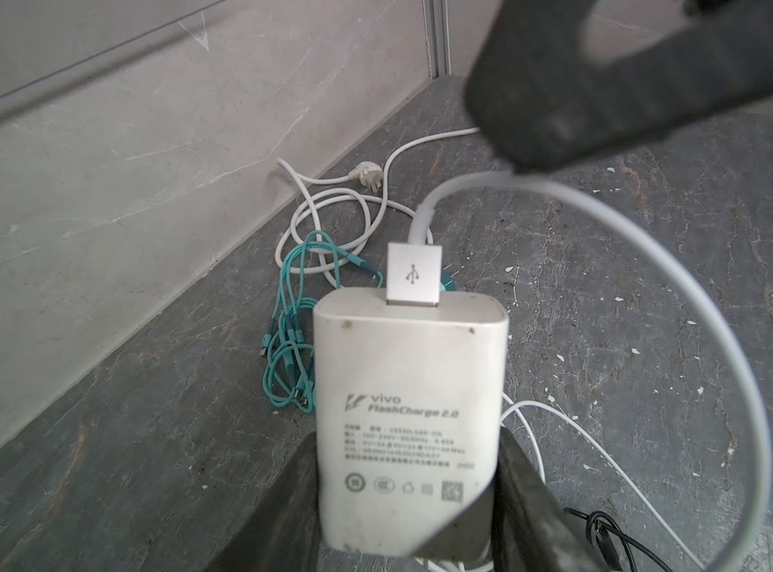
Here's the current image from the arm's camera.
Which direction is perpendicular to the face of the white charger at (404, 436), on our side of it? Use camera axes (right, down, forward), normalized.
x=-0.12, y=0.21, z=-0.97

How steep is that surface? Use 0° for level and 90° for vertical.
49 degrees

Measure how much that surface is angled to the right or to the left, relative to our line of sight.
5 degrees to the left

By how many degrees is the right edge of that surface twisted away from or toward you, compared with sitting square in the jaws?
4 degrees toward me

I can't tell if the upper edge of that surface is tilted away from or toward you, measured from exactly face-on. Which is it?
toward me

